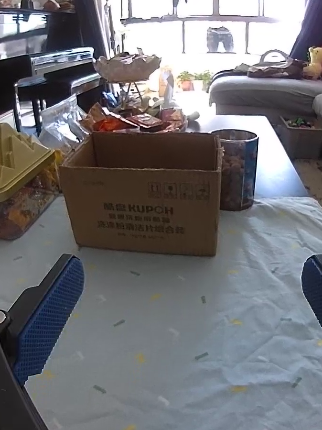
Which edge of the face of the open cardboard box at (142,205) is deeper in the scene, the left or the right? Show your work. Normal (right, down, forward): x=-0.17, y=0.59, z=-0.79
Result: The left edge.
